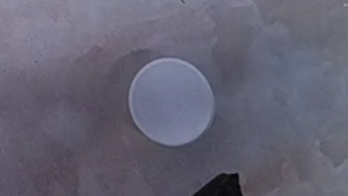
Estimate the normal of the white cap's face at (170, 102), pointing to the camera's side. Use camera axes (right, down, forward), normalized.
(-0.09, -0.13, -0.99)
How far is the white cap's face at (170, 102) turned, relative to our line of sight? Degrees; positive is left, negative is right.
6
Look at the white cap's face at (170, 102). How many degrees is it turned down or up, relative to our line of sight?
7 deg up
